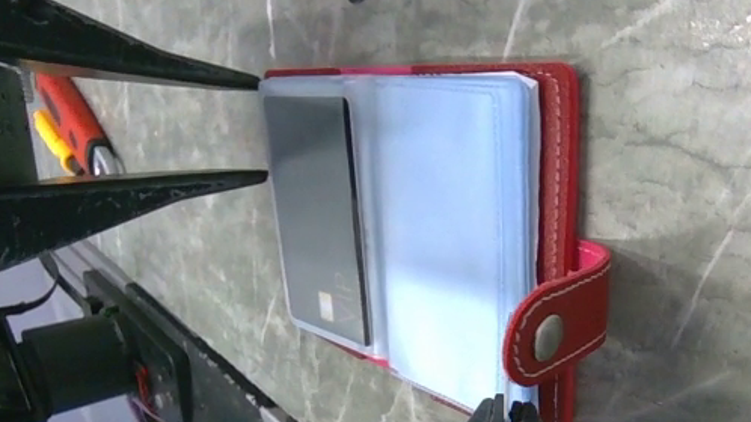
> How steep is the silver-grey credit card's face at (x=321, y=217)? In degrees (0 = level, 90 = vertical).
2 degrees
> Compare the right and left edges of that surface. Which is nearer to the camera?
right
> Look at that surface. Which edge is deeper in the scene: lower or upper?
lower
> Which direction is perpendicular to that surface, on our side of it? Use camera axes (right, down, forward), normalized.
x=-0.82, y=0.14, z=-0.56
